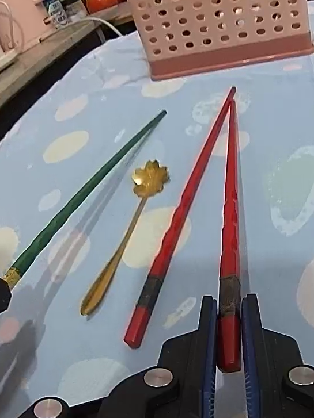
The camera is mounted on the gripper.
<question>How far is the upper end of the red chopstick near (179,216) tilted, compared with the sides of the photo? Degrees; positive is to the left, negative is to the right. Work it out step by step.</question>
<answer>Ends: upper (234,87); lower (130,347)
Result: -22</answer>
